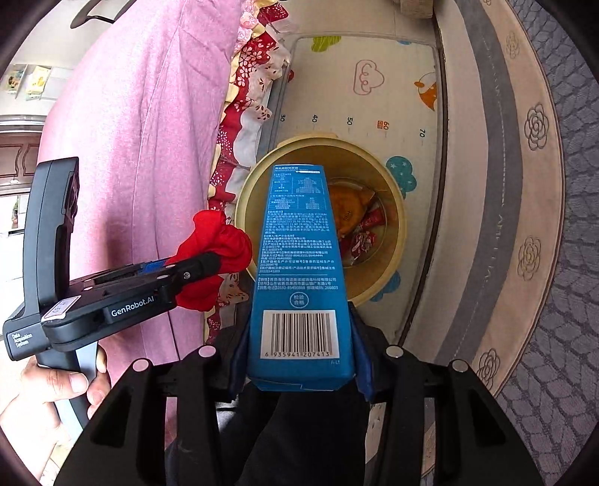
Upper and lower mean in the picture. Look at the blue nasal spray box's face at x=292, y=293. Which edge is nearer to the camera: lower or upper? Lower
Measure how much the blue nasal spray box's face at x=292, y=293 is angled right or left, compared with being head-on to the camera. Left by 2 degrees
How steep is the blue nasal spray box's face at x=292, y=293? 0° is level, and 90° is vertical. 49 degrees
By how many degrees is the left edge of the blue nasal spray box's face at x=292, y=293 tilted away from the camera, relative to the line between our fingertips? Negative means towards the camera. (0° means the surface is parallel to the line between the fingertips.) 1
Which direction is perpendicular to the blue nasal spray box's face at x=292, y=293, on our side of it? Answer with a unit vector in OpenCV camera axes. [0.00, -0.64, -0.77]
